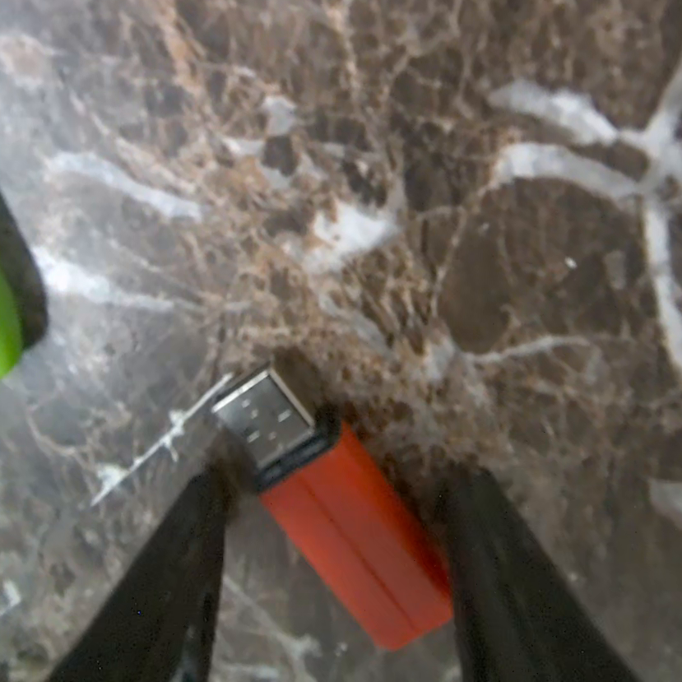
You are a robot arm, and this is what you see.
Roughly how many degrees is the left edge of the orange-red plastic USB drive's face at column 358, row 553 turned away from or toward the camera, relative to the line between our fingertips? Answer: 1 degree away.
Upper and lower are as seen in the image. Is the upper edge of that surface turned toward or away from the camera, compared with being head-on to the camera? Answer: Toward.
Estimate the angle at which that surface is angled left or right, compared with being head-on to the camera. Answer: 0 degrees.
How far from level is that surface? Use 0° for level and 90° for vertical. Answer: 1 degree.
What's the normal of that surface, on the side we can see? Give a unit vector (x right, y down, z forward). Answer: (-0.02, 0.49, -0.87)
